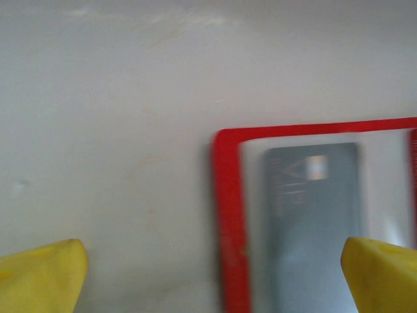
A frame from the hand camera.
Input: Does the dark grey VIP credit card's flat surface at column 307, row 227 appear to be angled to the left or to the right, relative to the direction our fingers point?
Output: to the right
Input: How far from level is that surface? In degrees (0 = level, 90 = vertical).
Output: 1°
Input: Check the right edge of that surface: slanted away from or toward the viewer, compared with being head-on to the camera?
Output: away from the viewer
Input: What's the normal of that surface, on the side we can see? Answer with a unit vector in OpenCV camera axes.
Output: [0.27, -0.02, -0.96]
